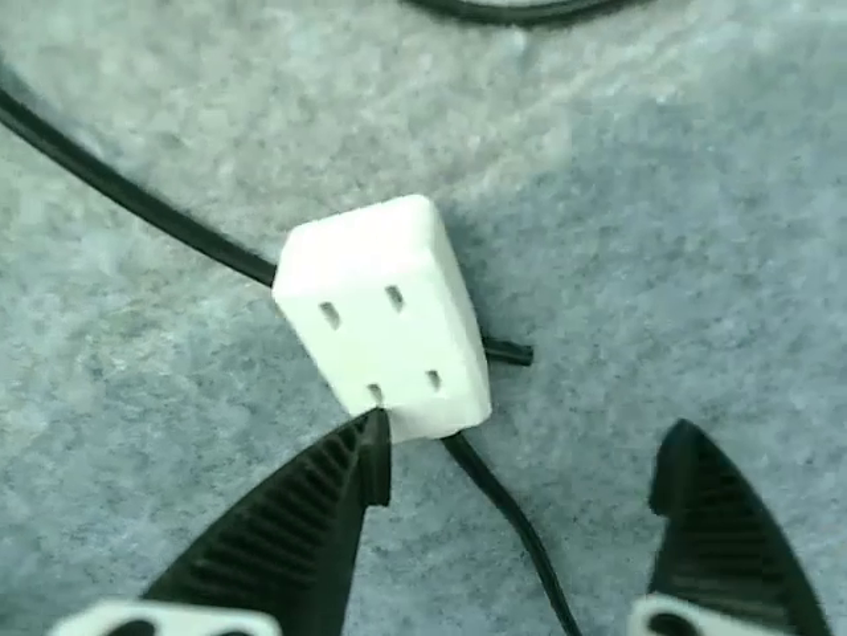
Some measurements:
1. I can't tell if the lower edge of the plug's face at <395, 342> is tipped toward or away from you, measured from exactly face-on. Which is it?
Away from me
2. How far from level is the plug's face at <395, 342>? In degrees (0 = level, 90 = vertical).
12°
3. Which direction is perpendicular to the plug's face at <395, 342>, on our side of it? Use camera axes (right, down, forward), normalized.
x=-0.05, y=0.59, z=-0.81
